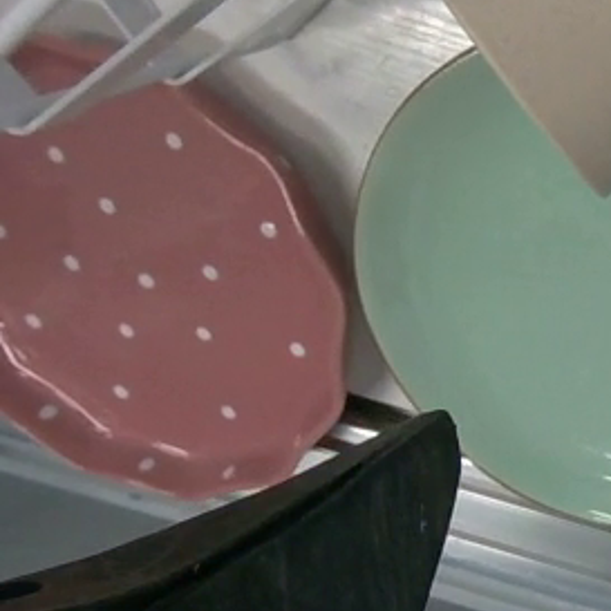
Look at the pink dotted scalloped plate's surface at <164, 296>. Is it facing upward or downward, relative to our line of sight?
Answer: Downward.
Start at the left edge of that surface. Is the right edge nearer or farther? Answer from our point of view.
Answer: Nearer.
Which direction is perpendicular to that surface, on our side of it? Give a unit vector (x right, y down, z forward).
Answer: (-0.52, 0.42, -0.75)
